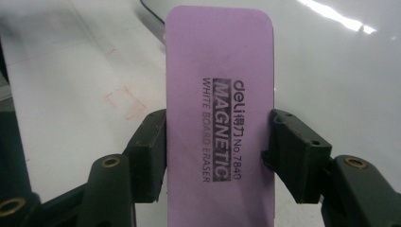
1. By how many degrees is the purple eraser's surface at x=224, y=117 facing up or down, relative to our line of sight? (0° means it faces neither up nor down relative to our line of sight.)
2° down
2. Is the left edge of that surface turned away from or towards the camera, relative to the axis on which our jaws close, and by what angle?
5° towards the camera
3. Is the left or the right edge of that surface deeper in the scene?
The right edge
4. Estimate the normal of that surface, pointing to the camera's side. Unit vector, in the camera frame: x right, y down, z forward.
[0.09, 0.02, -1.00]
